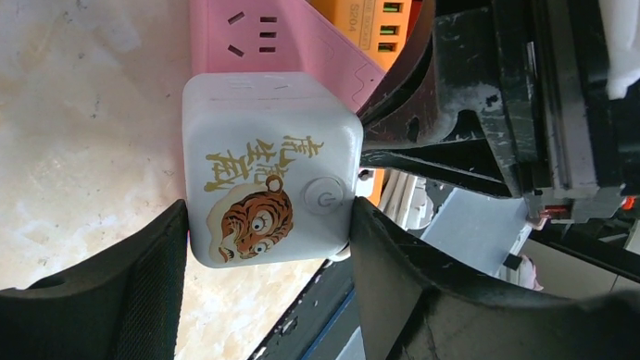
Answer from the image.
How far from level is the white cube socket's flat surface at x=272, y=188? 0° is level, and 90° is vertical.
31 degrees
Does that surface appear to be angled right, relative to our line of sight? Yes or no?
yes
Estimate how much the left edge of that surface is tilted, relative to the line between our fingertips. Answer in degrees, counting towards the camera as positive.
10
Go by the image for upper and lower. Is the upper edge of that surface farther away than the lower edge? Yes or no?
no
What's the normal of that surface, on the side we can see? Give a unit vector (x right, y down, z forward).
x=0.28, y=0.42, z=-0.86
